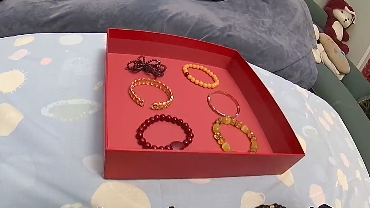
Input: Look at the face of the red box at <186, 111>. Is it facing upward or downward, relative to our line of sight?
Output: up
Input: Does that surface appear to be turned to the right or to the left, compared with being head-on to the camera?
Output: right
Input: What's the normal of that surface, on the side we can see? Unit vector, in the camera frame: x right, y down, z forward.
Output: x=0.32, y=-0.72, z=-0.61
